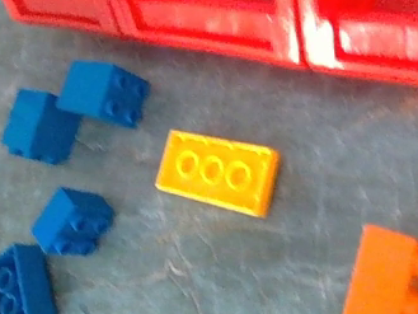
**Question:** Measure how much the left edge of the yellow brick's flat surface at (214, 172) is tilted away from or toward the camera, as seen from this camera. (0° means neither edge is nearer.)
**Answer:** 32° away from the camera

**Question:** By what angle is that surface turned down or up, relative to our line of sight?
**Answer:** 13° up

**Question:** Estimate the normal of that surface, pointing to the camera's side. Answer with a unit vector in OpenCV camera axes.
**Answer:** (-0.53, -0.22, -0.82)

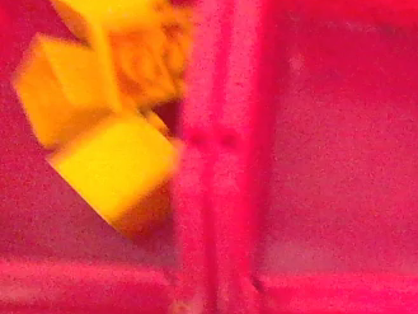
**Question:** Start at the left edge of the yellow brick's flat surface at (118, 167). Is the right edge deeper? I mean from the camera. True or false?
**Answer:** False

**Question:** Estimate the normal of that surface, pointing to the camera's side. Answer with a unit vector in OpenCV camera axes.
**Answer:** (-0.19, -0.36, -0.91)

